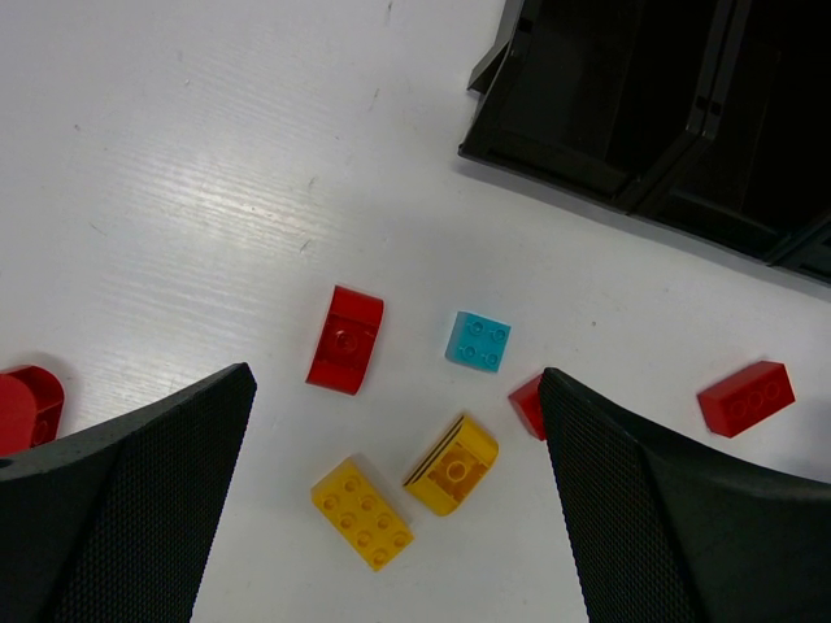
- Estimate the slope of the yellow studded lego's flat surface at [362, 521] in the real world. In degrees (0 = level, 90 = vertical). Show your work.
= Normal (right, down, forward): x=0.21, y=0.04, z=-0.98
Up: x=0.22, y=0.04, z=-0.98
Result: 0°
